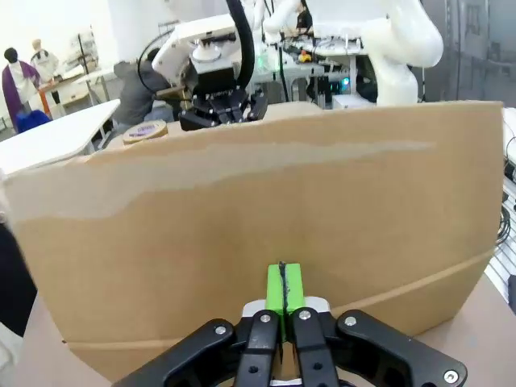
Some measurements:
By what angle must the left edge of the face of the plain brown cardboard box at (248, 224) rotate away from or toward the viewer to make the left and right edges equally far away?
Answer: Turn it 7 degrees away from the viewer
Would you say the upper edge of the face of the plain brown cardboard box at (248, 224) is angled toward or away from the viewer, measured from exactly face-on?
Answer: Toward
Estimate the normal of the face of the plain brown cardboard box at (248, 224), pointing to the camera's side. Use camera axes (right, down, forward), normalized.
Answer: [0.14, 0.34, -0.93]
